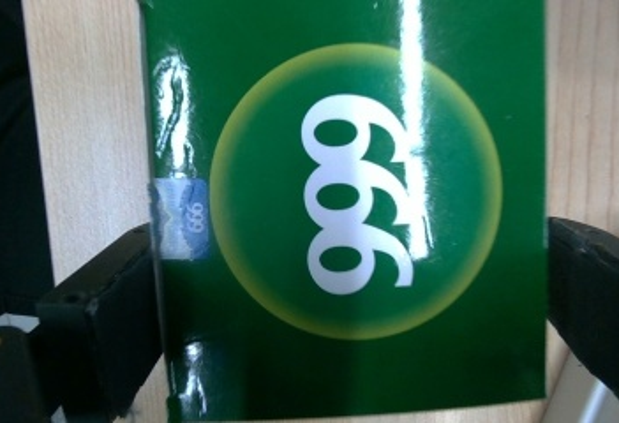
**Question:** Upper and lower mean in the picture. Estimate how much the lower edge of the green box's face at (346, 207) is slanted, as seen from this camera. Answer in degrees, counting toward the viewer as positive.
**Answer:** -4

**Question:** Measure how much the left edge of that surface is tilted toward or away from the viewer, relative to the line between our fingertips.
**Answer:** Toward by 1 degree.

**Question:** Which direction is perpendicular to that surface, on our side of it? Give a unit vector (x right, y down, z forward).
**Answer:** (-0.02, 0.07, -1.00)

